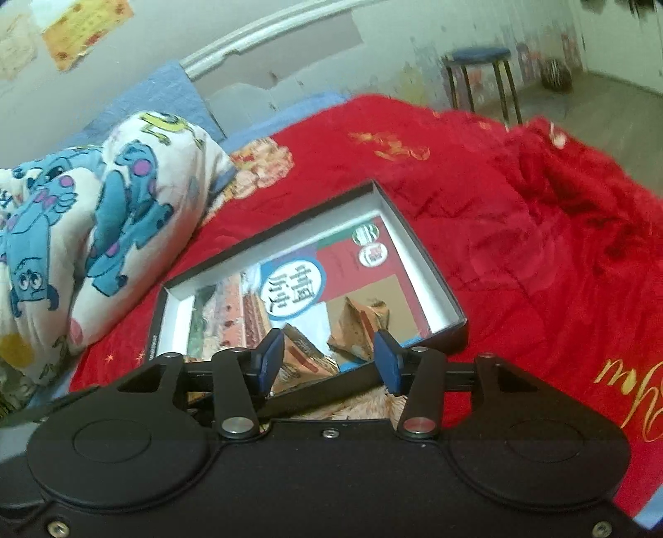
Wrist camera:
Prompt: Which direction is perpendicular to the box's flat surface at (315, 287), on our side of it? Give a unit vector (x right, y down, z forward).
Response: x=-0.38, y=-0.62, z=-0.69

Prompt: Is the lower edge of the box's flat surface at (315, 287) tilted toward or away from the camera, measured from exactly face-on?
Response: toward the camera

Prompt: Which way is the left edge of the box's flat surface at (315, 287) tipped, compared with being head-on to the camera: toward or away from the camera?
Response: away from the camera

